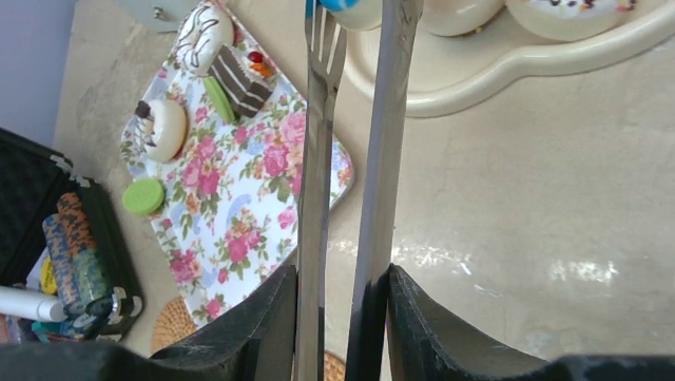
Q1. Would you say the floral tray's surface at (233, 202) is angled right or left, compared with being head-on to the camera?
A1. left

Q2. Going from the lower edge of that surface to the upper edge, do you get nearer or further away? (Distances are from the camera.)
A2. further away

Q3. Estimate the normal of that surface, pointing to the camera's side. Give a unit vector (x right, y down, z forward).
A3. (-0.58, -0.18, -0.80)

